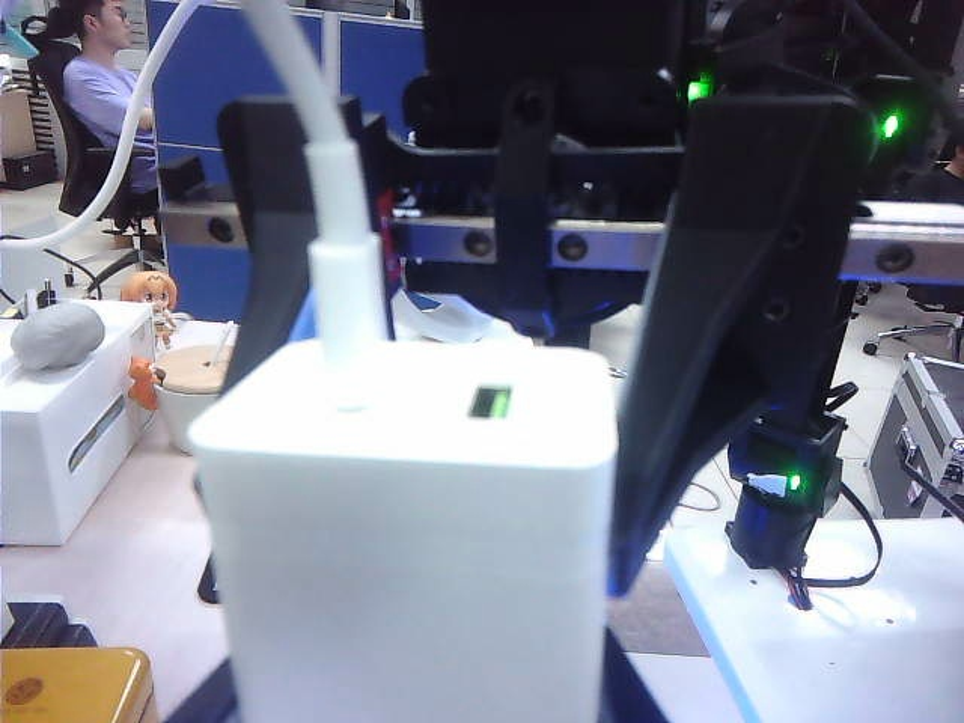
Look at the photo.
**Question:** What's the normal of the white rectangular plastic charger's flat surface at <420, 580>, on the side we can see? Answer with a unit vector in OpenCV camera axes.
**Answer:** x=-0.10, y=0.38, z=-0.92

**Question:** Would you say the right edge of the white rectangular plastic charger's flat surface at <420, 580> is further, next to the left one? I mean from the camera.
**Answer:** No.

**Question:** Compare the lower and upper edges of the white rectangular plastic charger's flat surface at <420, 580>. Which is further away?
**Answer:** Lower.

